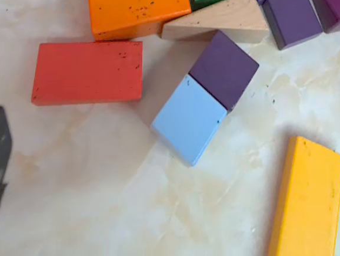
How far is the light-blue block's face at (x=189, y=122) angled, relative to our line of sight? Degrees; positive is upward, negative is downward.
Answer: 6
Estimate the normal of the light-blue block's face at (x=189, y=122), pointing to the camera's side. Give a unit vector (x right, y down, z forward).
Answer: x=0.07, y=-0.10, z=-0.99
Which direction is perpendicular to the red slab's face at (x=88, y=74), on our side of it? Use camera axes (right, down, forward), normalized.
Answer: x=0.07, y=-0.05, z=-1.00
